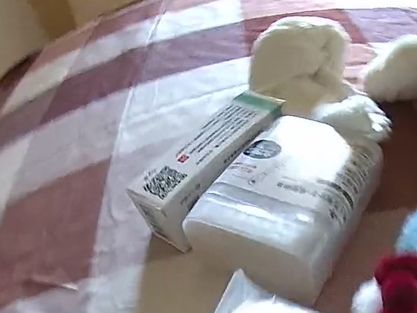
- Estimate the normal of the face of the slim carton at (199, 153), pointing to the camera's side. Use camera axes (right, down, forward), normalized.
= x=-0.26, y=-0.73, z=-0.63
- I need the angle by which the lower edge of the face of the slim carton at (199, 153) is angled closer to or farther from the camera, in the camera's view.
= Closer to the camera by 50°
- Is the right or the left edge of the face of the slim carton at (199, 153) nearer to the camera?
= The right edge
